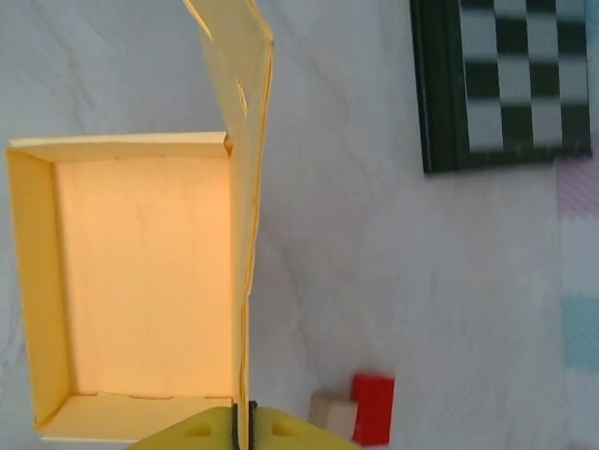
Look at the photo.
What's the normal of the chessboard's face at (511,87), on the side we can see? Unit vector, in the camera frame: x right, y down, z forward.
(0.45, -0.04, -0.89)
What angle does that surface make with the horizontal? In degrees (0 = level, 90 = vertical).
0°
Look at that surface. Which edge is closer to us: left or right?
The left edge
